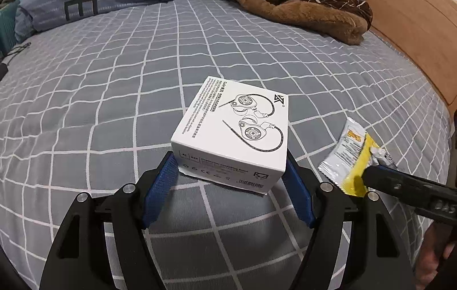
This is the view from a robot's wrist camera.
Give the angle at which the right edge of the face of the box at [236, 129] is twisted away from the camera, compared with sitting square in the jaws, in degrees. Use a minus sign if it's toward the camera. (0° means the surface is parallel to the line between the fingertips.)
5
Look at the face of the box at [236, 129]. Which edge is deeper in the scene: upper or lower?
The upper edge
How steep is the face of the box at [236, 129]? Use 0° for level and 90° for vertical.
1 degree
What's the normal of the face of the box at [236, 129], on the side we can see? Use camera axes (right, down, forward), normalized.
(0.11, -0.53, -0.84)
